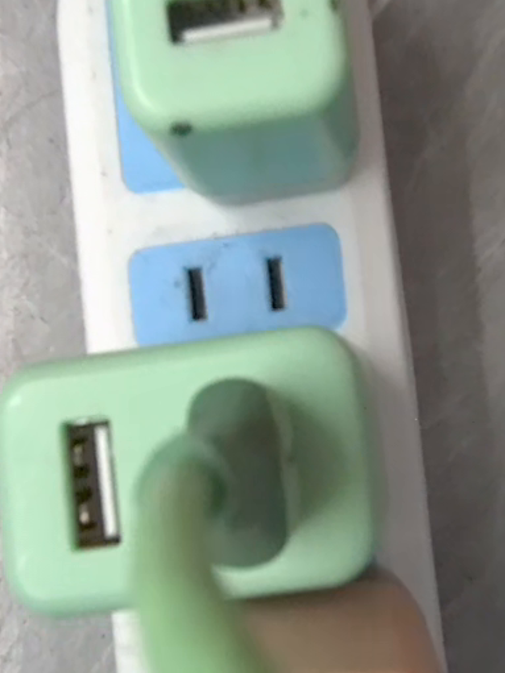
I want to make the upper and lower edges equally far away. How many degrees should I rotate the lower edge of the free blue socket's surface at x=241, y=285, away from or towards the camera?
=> turn it away from the camera by 6 degrees
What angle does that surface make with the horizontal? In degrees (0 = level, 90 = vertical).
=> 1 degree
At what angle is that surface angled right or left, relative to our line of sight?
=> left by 7 degrees
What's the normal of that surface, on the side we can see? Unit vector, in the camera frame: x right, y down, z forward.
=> x=-0.11, y=-0.04, z=-0.99
